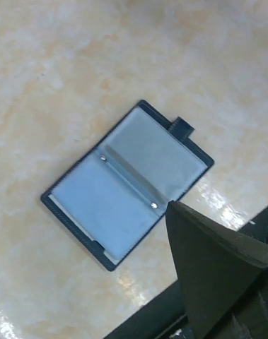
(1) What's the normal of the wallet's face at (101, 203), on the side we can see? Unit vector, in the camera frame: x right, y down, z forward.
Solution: x=0.20, y=-0.17, z=-0.96
